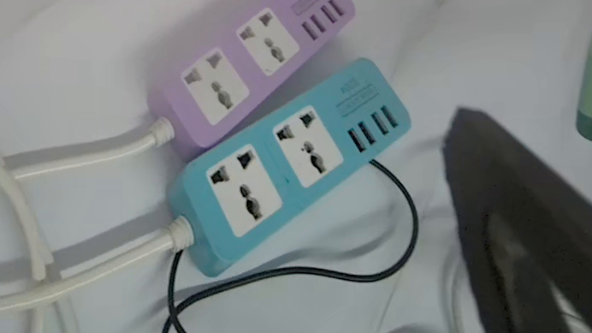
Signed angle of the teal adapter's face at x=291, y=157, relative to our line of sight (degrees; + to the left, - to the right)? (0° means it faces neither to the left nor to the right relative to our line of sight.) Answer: -27
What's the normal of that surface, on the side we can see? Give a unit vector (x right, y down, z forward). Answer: [0.44, -0.19, -0.88]
